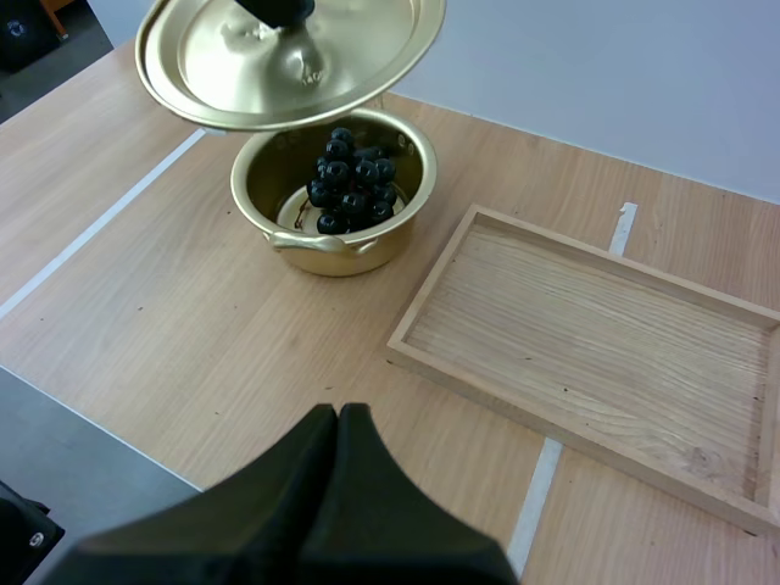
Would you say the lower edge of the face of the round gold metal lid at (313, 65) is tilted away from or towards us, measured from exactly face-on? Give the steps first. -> Normal (right, down, forward): [-0.11, -0.36, -0.93]
Result: towards us
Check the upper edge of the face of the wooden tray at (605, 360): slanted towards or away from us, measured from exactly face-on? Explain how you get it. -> Normal (right, down, forward): [-0.04, -0.55, -0.83]
Result: away from us
